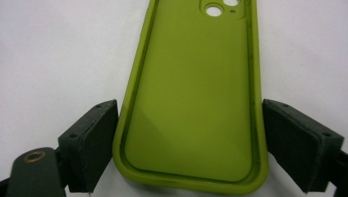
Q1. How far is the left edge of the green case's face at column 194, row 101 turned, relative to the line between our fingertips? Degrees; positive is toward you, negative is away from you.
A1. -3

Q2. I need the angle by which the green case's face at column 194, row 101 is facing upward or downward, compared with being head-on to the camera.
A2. 22° up

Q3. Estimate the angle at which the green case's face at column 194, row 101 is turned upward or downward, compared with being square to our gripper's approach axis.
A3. 41° up

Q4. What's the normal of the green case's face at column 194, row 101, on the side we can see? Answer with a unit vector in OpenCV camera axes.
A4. (-0.04, -0.38, -0.92)

